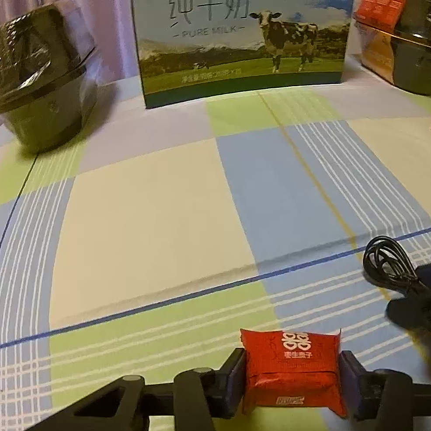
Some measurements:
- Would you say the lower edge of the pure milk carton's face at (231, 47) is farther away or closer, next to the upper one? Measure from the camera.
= Farther away.
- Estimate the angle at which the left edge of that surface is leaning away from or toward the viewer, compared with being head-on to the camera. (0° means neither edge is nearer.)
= Toward the viewer by 14 degrees.
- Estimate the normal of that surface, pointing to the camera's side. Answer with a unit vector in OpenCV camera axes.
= x=0.24, y=0.64, z=-0.73
